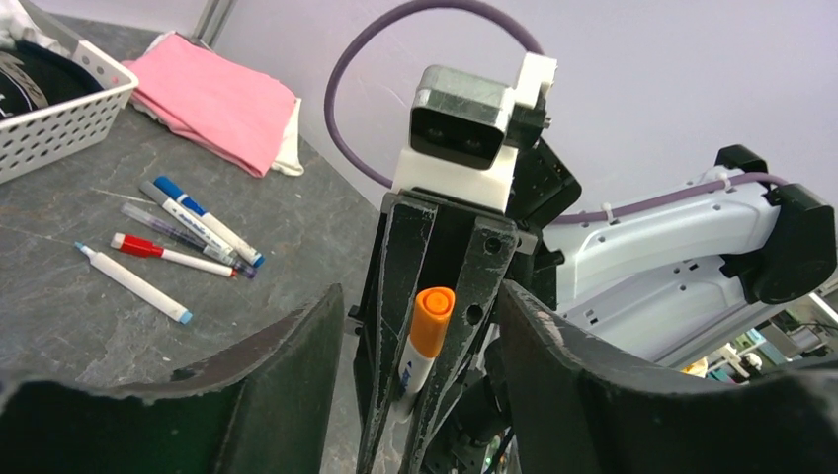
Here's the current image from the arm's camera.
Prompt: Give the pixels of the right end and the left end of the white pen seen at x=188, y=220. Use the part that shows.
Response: x=231, y=254 and x=142, y=183

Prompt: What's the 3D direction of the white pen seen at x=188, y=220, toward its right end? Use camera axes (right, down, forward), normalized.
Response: [0.77, 0.63, 0.07]

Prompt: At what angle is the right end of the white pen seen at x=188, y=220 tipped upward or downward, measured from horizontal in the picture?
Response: Downward by 38 degrees

